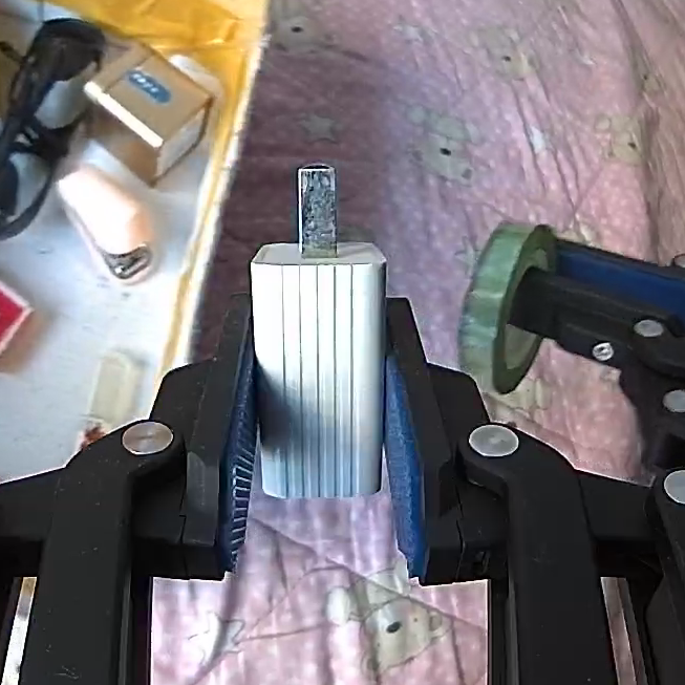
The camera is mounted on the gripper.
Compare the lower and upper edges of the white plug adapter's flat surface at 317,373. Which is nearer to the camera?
Upper
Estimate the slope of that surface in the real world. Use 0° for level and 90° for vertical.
42 deg
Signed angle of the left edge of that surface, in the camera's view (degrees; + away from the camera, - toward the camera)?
3
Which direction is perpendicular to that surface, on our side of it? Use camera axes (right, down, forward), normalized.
[-0.01, 0.34, -0.94]
